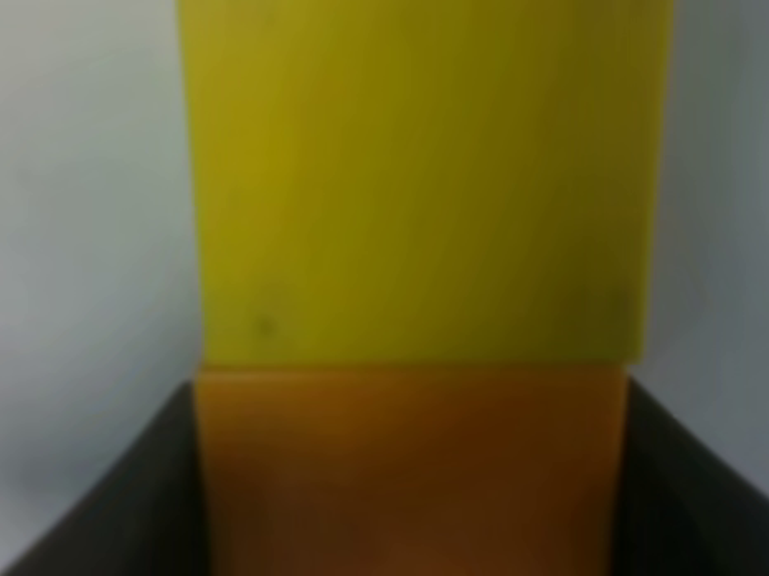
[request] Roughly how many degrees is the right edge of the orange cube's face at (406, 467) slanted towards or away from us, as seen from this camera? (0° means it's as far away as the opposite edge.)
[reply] Away by 1 degree
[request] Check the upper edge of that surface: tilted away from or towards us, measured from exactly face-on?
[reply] Towards
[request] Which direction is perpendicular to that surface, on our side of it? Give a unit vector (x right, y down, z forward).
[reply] (0.00, 0.46, -0.89)
